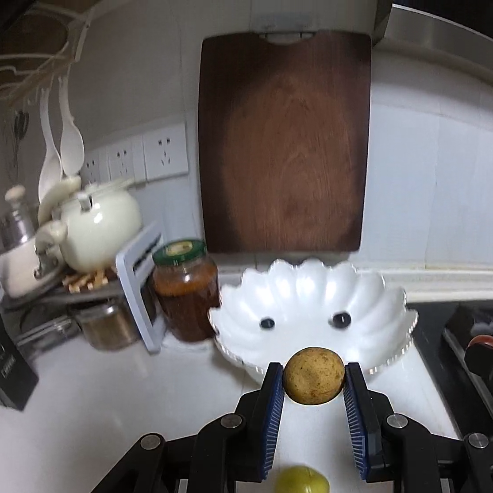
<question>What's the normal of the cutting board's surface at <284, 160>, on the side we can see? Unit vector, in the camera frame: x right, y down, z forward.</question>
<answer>[-0.16, 0.35, -0.92]</answer>
